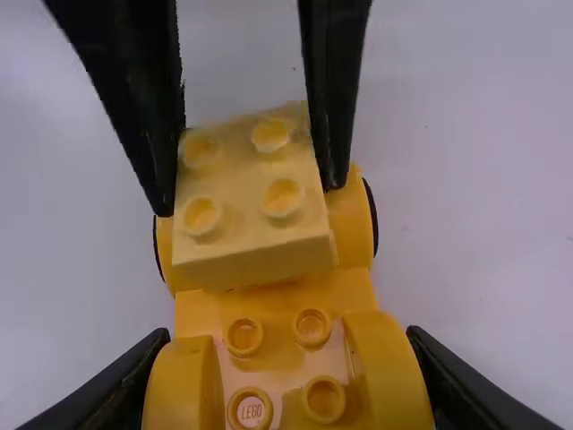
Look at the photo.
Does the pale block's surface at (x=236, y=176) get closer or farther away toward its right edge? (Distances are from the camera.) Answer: closer
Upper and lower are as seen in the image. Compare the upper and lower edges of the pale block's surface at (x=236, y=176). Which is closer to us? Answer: lower
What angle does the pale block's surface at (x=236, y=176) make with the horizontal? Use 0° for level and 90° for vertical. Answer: 9 deg
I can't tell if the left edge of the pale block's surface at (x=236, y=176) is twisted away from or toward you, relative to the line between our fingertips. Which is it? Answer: away
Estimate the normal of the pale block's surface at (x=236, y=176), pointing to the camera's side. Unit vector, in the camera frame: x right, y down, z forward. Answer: [-0.16, -0.42, -0.90]
